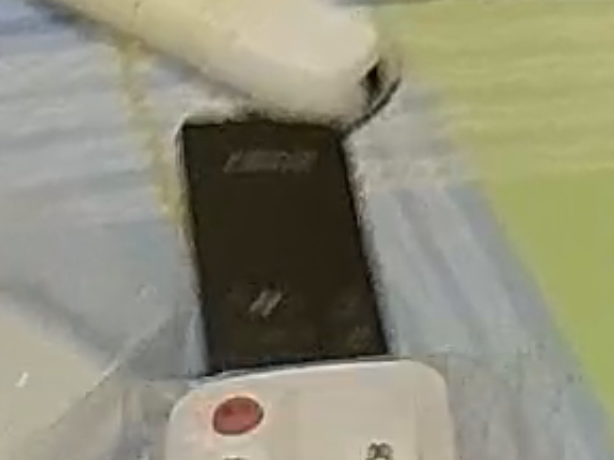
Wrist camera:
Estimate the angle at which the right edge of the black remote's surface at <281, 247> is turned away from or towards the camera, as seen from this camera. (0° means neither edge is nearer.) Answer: 12° away
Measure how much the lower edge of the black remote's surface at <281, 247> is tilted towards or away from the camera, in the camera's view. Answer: 46° towards
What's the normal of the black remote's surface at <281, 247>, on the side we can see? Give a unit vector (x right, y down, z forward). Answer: x=0.16, y=-0.72, z=-0.68
